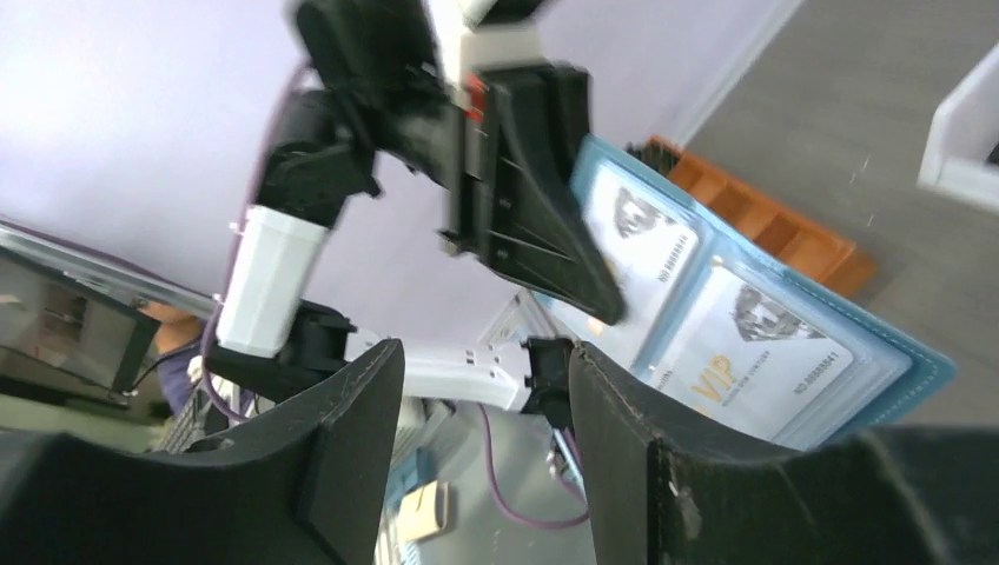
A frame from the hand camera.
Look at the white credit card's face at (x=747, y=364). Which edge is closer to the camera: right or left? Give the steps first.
Normal (right, down, forward): x=-0.79, y=0.23, z=-0.57
Result: right
